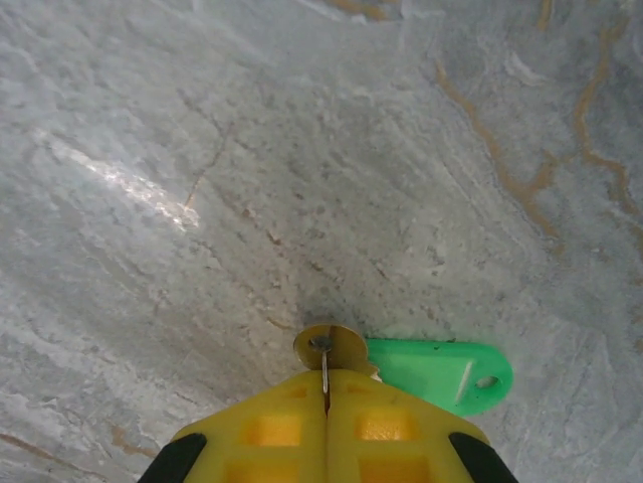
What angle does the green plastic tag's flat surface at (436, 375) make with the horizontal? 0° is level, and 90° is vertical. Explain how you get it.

Normal (right, down, forward): [-0.01, 0.41, -0.91]
Up: [0.03, 0.39, -0.92]
Result: 3°

